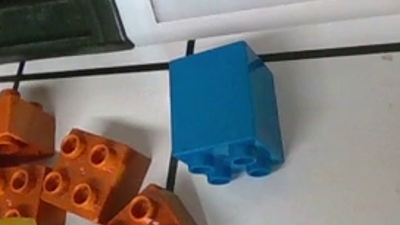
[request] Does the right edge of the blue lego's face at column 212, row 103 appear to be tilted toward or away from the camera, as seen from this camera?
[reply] toward
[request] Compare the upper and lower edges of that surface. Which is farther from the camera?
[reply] upper
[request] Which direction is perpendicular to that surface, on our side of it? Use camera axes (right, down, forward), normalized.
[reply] x=-0.42, y=-0.34, z=-0.84
